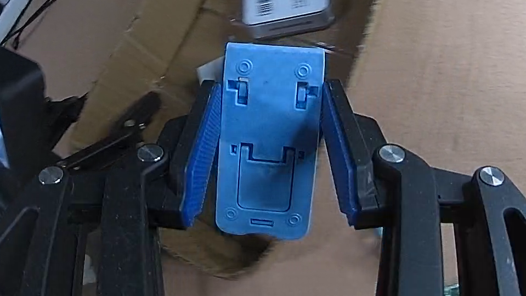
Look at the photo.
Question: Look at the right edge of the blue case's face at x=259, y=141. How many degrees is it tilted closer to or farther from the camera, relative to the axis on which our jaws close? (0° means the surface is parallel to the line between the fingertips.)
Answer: 7° closer.

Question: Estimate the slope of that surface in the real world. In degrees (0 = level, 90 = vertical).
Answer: 24°.

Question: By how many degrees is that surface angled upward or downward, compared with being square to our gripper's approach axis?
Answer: 25° up.

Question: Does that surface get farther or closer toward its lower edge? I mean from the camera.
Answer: Farther.

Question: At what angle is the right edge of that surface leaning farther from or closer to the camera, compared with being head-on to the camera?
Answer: 9° closer.

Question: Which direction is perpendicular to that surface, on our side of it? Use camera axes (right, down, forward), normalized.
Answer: (-0.14, 0.25, -0.96)

